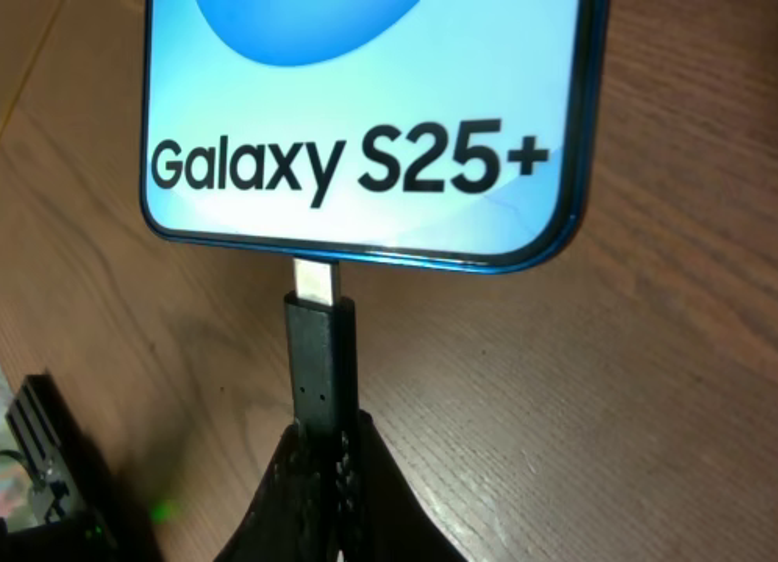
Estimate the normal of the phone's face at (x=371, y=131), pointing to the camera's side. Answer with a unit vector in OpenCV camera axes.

(-0.36, 0.02, -0.93)

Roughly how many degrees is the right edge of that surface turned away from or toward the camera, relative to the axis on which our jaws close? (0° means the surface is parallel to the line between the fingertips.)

Toward the camera by 29 deg.

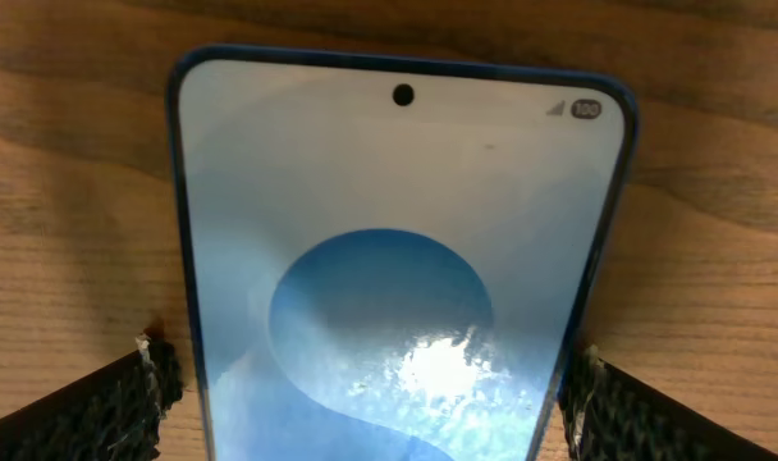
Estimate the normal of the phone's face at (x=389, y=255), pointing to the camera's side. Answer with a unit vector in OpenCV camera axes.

(0.01, 0.38, -0.92)

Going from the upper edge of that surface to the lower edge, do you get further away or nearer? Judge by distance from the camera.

Further away.

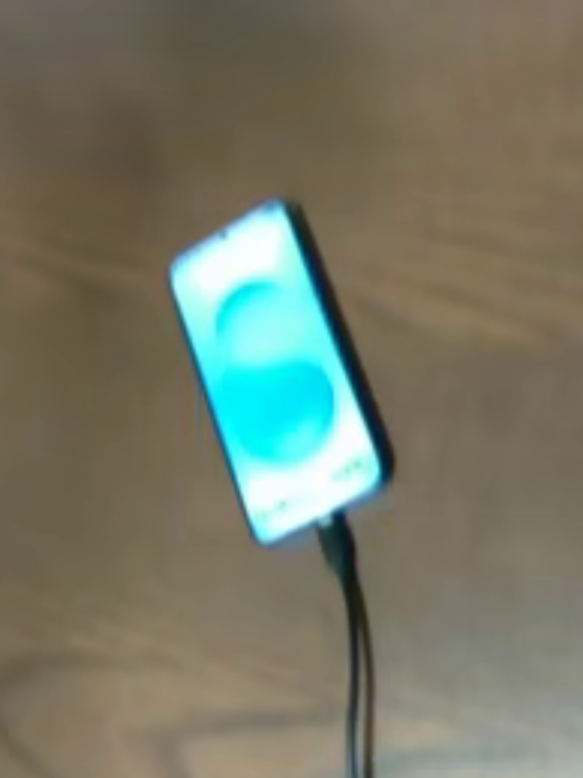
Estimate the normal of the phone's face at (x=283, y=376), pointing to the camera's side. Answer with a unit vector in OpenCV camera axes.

(-0.55, -0.24, -0.80)

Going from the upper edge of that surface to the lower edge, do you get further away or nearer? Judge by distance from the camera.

Nearer.

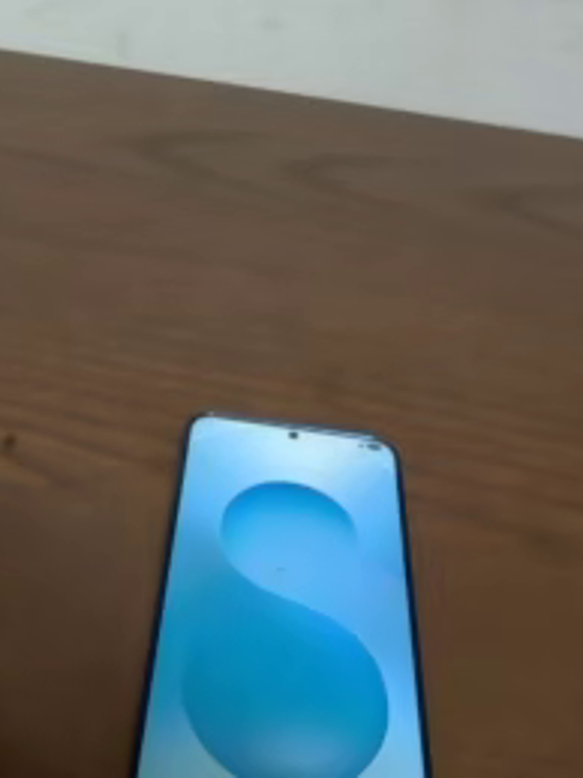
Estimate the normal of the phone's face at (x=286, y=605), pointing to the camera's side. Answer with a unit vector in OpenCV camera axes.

(0.18, -0.74, -0.65)

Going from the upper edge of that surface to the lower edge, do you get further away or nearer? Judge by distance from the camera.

Nearer.

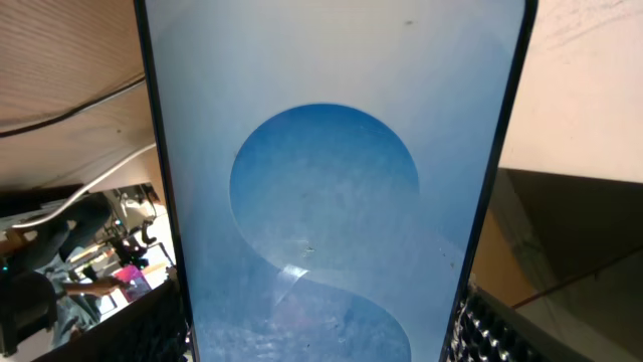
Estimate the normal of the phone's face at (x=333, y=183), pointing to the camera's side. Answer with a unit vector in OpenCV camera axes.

(0.01, 0.29, -0.96)

